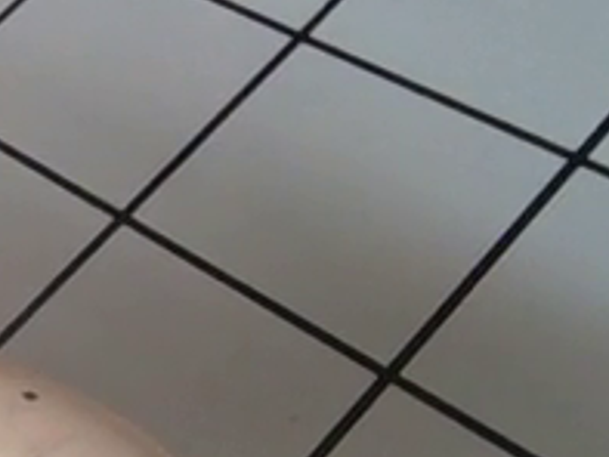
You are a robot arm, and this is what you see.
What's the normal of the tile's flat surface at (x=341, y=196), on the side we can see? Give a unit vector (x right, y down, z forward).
x=0.05, y=-0.58, z=-0.81
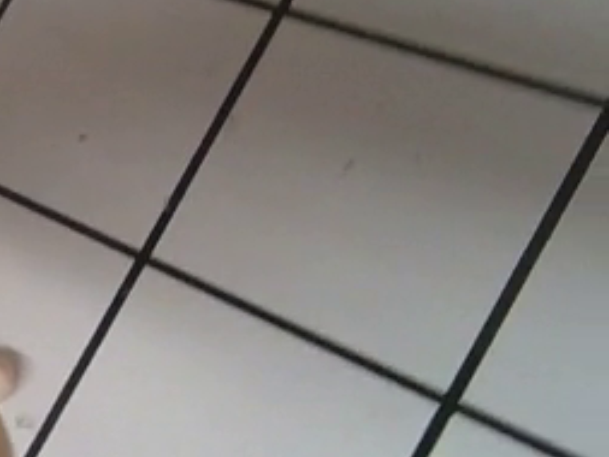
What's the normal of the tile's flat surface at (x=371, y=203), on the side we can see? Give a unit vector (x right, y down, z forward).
x=-0.05, y=-0.28, z=-0.96
